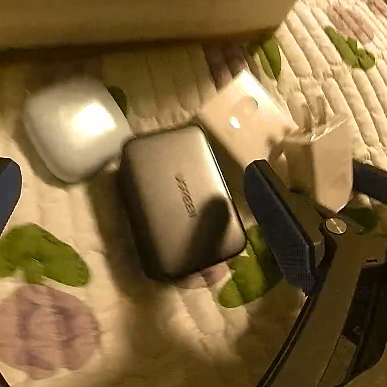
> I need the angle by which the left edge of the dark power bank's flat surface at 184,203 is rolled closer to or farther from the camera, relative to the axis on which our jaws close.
4° closer to the camera
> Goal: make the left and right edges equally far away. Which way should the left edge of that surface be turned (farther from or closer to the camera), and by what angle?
turn it 14° farther from the camera
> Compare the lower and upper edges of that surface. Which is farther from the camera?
the upper edge
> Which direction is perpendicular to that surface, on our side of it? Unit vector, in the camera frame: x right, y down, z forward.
[0.27, -0.22, -0.94]
